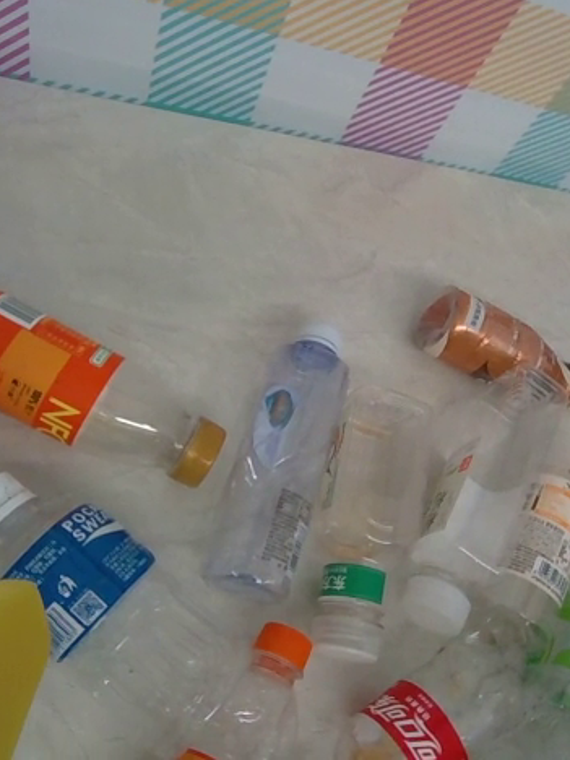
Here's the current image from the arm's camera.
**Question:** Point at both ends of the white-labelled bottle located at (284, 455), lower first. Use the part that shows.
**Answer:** (240, 594) and (325, 325)

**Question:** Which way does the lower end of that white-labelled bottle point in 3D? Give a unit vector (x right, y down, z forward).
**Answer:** [-0.27, 0.81, -0.53]

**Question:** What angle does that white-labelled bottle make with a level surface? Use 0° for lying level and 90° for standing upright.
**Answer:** 2 deg

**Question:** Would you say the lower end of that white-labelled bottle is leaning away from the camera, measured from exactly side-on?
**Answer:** No

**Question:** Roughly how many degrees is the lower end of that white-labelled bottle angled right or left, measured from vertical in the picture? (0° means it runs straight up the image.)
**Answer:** Left by 17 deg

